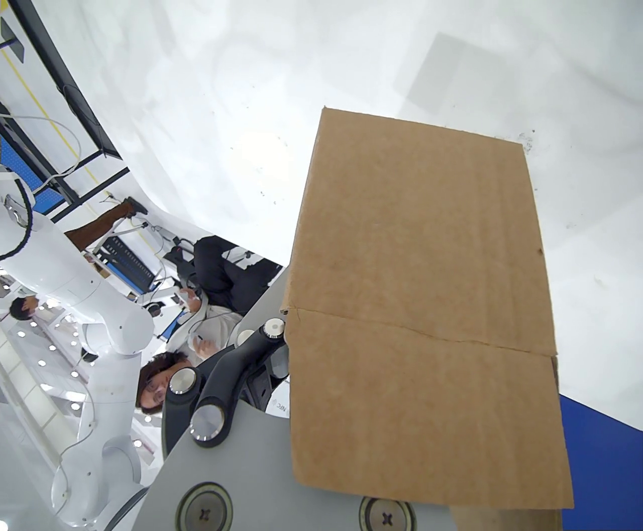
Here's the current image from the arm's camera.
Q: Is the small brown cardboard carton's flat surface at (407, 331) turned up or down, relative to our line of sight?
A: Up
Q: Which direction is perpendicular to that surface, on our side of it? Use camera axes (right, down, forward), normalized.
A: x=0.05, y=-0.40, z=-0.91
